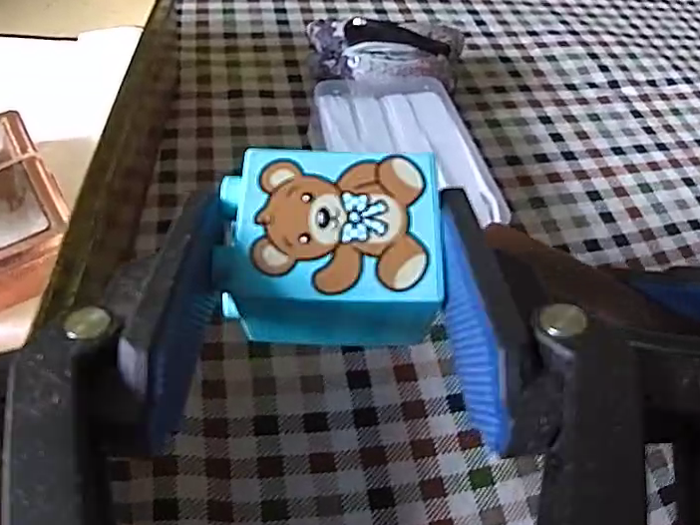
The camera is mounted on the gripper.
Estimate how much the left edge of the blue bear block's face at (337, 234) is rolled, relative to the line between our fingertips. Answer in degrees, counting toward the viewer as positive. -1
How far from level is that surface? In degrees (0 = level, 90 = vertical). 18 degrees
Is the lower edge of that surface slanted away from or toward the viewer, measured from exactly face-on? toward
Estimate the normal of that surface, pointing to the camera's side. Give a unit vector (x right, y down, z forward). (0.03, -0.34, -0.94)
